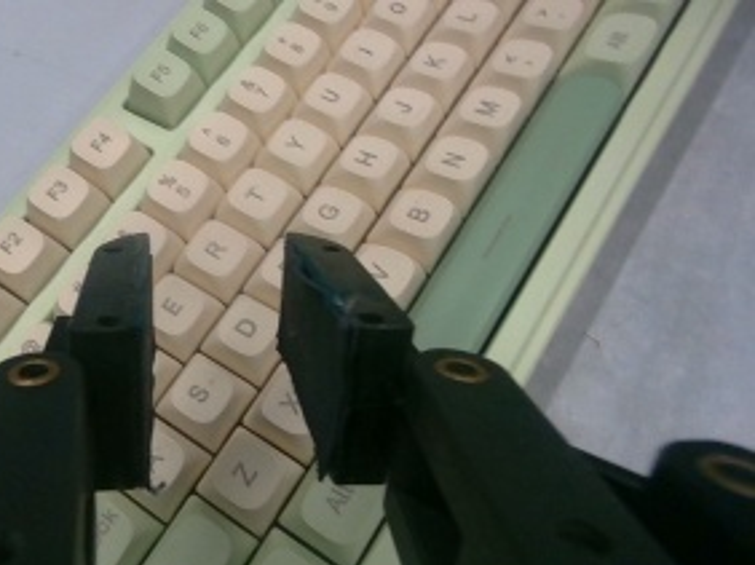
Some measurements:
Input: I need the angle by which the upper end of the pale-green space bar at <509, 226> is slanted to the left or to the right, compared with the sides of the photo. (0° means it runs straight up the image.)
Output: To the right by 32 degrees
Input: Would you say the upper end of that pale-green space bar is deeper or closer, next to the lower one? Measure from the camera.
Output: Deeper
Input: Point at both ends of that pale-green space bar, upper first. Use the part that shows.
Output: <604, 74> and <429, 352>
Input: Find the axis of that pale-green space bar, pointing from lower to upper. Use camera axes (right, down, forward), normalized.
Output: [0.49, -0.75, 0.45]
